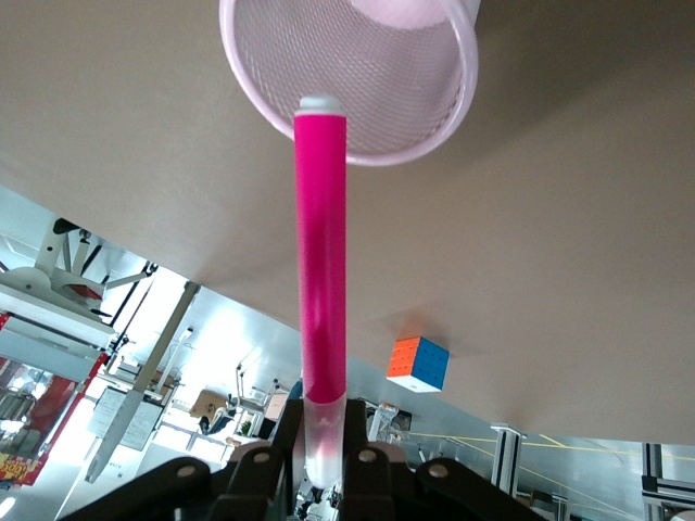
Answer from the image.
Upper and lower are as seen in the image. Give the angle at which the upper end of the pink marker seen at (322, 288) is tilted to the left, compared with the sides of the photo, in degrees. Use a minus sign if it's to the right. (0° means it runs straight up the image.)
0
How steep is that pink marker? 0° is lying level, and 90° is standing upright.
38°
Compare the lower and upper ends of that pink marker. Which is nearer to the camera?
upper
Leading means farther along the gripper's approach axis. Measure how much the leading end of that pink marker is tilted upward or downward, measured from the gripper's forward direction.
down by 73°
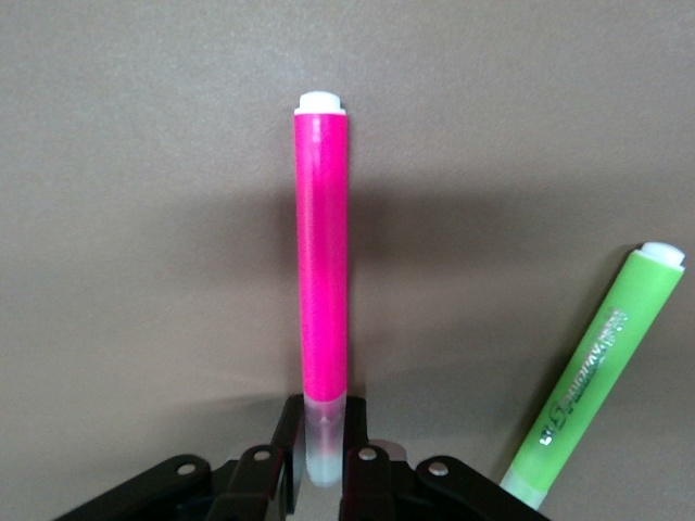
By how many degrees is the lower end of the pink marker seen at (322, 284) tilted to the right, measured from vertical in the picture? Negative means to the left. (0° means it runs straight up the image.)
1
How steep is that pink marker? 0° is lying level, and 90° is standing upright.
0°
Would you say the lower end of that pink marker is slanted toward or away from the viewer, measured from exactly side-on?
away
